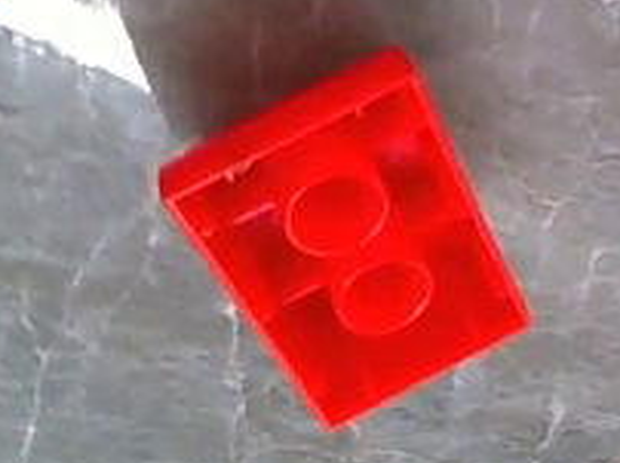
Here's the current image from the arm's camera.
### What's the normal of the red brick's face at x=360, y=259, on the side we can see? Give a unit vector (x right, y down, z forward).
[0.24, 0.56, -0.79]

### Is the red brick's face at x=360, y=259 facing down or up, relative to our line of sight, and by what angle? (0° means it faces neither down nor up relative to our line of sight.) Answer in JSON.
{"direction": "down", "degrees": 37}

